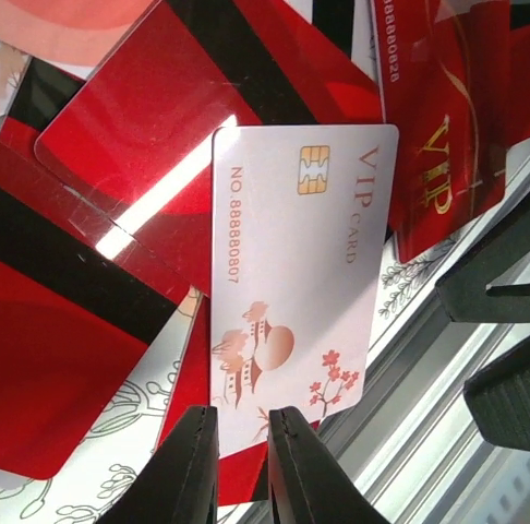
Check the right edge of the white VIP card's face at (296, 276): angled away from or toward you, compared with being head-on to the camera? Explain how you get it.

Normal (right, down, forward): x=0.54, y=0.30, z=-0.78
Result: away

